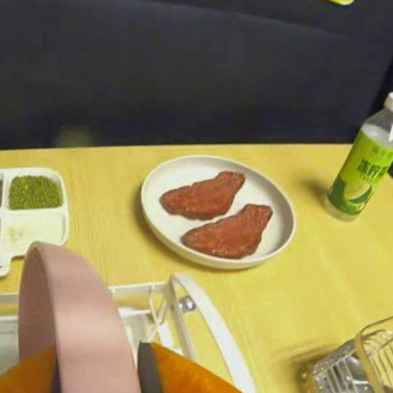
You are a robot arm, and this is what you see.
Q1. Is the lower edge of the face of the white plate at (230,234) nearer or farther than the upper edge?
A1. nearer

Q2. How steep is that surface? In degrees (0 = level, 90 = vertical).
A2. 3°

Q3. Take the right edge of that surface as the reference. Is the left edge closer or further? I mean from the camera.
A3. closer

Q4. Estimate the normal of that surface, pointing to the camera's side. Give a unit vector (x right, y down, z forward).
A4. [0.23, -0.71, -0.67]

